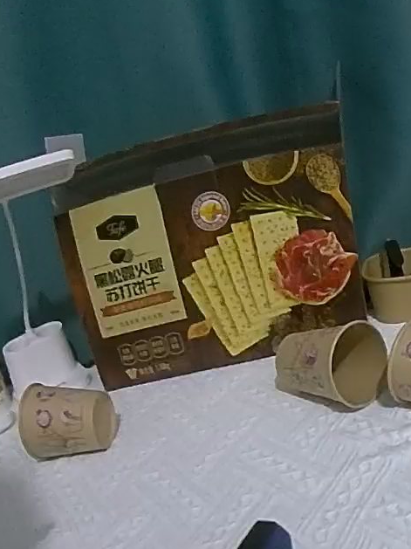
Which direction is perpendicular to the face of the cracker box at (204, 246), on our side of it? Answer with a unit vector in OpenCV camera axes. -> (-0.18, 0.26, -0.95)
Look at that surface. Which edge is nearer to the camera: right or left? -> Right.
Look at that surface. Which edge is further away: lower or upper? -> Lower.
